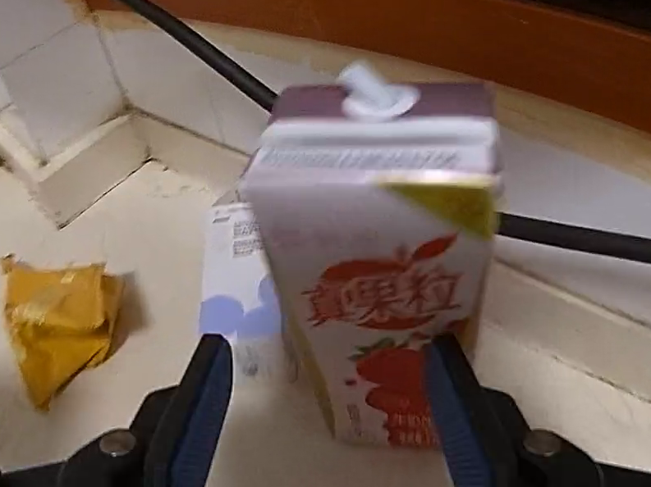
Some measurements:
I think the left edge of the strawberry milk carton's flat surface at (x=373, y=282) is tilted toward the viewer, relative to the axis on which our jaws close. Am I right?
no
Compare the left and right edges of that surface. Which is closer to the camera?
the right edge
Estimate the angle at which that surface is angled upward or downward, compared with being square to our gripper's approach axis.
29 degrees downward
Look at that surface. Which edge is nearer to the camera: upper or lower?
the upper edge
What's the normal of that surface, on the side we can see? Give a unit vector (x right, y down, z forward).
[-0.17, 0.72, -0.67]
